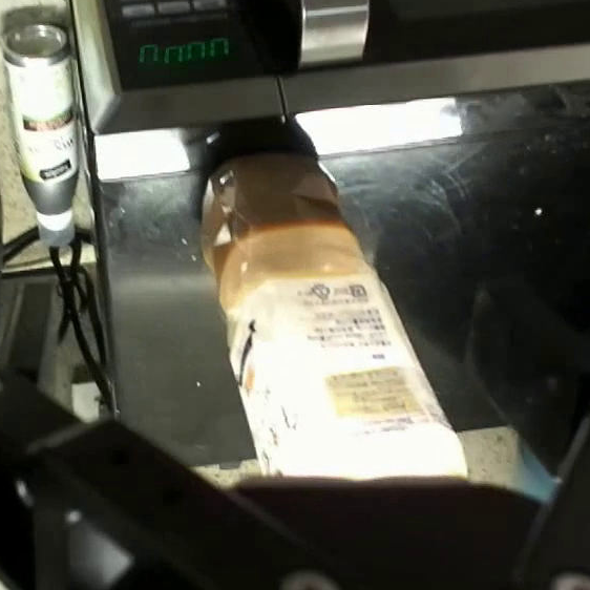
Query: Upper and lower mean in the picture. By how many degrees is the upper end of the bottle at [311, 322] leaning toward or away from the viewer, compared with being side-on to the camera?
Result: 36 degrees away from the viewer
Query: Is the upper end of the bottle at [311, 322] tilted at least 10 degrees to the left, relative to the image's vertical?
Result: yes
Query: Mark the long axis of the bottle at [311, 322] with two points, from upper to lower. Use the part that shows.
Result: [244, 154] and [384, 505]
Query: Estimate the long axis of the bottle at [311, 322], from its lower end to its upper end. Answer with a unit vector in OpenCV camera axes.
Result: (-0.28, -0.75, 0.60)
